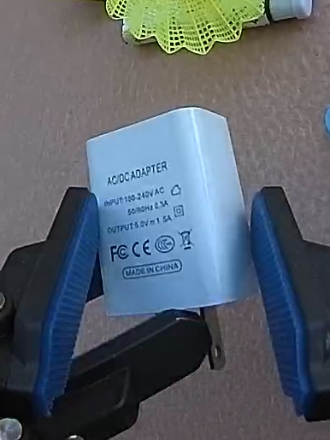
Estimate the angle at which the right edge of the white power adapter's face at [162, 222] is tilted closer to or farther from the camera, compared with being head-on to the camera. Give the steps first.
Normal (right, down, forward): (-0.50, -0.06, -0.86)
Result: closer to the camera by 30°
